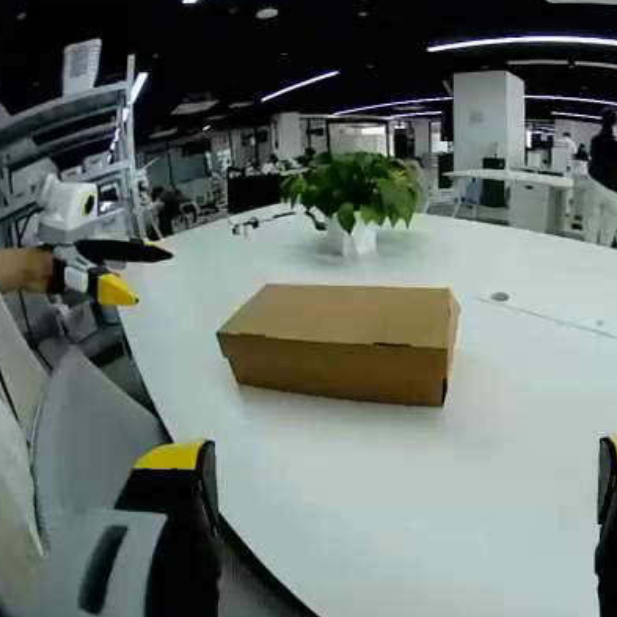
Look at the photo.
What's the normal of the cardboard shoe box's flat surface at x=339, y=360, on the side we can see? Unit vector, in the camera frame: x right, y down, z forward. x=-0.36, y=0.50, z=-0.78
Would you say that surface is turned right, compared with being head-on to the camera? no
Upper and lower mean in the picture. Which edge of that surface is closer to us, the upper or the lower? upper
